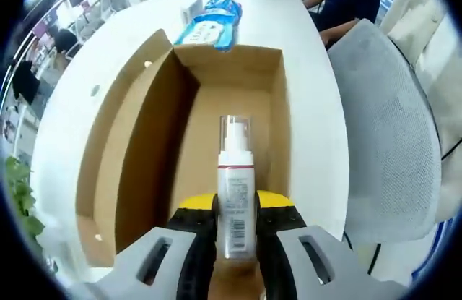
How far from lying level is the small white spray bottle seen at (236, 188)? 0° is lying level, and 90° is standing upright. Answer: 1 degree
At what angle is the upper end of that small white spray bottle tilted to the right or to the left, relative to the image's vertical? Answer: 1 degree to the left
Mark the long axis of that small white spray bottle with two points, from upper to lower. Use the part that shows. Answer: (235, 115) and (237, 260)
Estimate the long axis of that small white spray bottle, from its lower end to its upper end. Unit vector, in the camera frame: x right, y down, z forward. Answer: [0.00, -0.96, 0.28]
